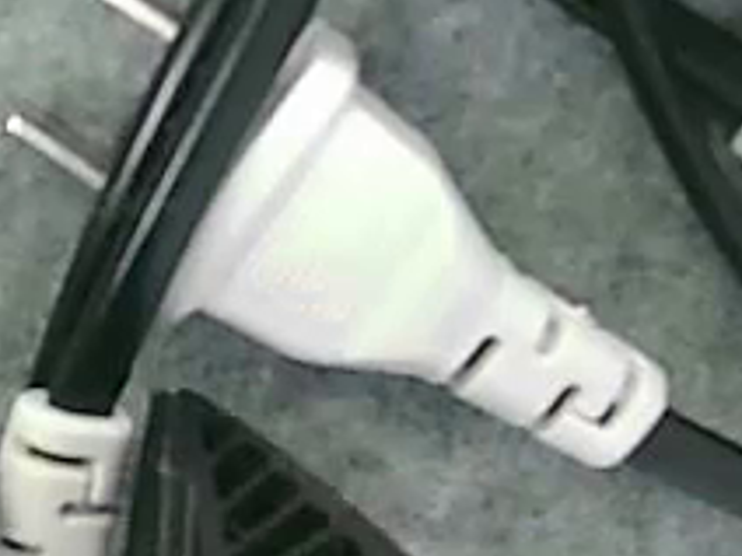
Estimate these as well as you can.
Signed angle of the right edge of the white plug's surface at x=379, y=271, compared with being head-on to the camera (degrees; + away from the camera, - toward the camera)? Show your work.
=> Normal (right, down, forward): [0.16, 0.36, -0.92]
Result: 10
